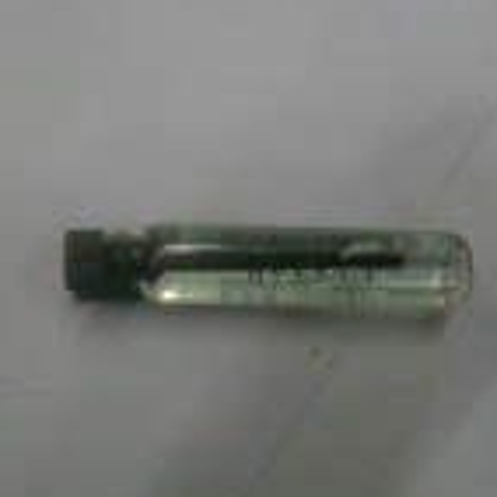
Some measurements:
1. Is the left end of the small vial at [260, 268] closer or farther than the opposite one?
closer
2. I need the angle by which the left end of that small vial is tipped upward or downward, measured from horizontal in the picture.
1 degree upward
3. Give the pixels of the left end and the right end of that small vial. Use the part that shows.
[64, 264] and [470, 272]
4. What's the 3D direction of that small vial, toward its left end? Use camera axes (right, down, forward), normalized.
[-0.99, -0.02, -0.15]
